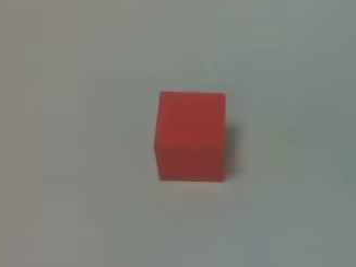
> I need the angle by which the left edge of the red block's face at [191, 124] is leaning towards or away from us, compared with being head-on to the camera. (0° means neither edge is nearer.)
0 degrees
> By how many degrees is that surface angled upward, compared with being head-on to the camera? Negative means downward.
38
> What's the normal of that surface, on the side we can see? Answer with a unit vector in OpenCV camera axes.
x=-0.01, y=-0.60, z=-0.80
